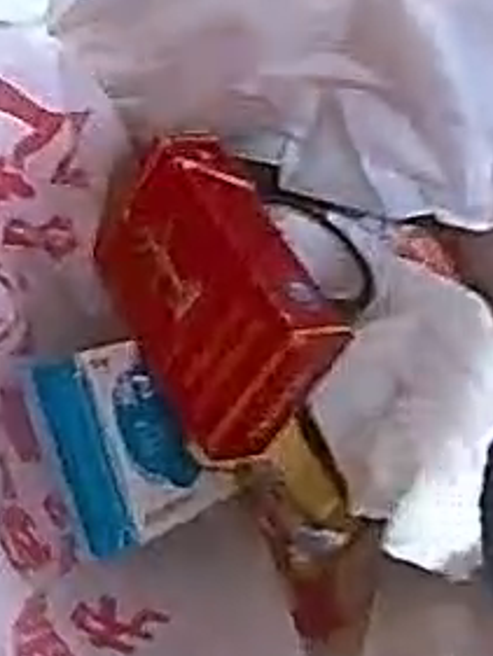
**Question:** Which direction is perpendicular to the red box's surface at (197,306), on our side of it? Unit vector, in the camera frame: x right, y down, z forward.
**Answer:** (-0.72, 0.05, -0.70)

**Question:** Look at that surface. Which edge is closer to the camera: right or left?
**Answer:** Right.

